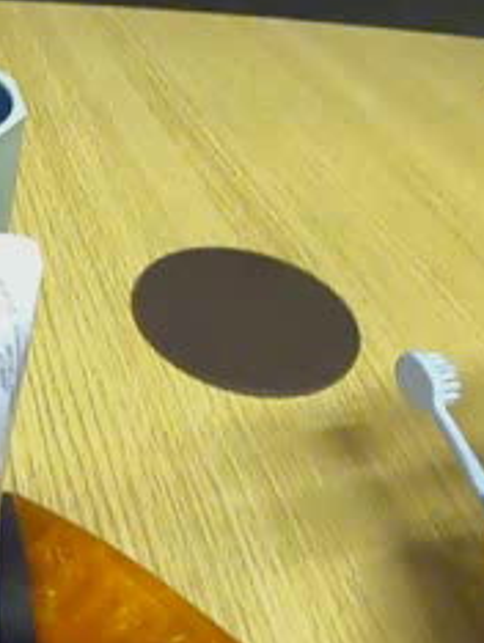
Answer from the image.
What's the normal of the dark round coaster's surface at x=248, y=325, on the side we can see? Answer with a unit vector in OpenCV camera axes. [0.29, -0.70, -0.65]
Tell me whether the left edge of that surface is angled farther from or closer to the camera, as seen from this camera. closer
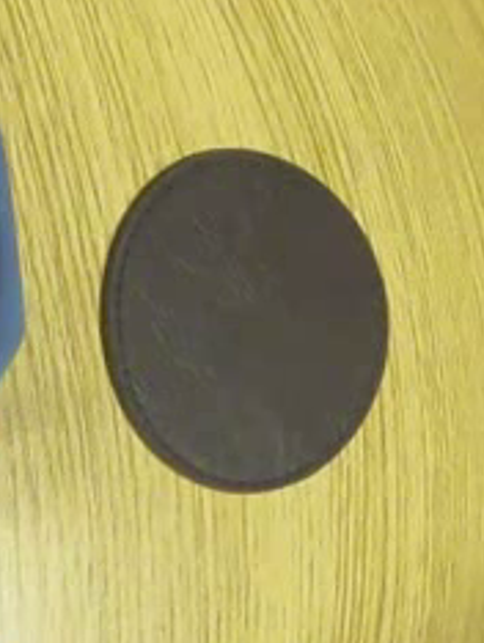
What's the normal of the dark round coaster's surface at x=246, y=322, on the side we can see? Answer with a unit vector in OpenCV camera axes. [0.57, -0.07, -0.82]
